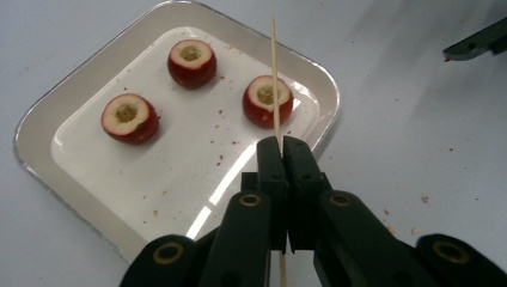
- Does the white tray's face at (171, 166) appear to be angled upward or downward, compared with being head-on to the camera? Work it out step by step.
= Normal (right, down, forward): (-0.01, -0.40, -0.92)
Result: upward
